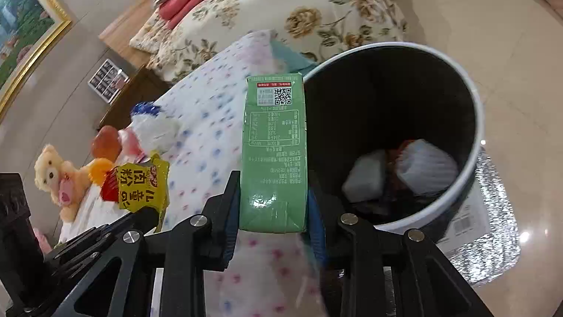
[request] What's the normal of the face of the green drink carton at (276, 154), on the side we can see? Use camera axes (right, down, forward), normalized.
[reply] [-0.06, -0.22, -0.97]
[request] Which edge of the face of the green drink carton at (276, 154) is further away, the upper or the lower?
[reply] upper
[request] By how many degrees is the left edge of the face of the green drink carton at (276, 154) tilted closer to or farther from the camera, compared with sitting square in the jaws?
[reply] farther by 6°
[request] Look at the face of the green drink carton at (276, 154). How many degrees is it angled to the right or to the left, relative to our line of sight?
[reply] left by 5°
